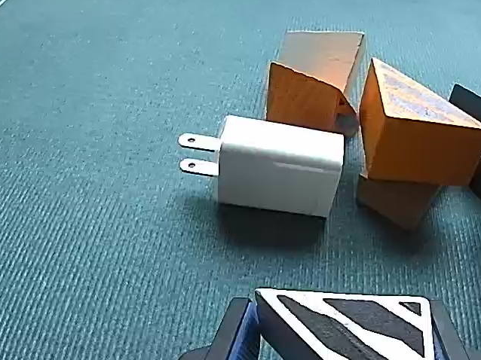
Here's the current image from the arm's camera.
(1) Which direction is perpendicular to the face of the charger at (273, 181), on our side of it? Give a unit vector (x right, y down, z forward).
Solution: (-0.14, 0.65, -0.74)
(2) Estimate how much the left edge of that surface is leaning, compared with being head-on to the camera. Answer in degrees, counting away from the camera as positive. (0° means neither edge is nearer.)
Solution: 7
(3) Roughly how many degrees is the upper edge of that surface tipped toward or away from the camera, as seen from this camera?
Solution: 41 degrees toward the camera.
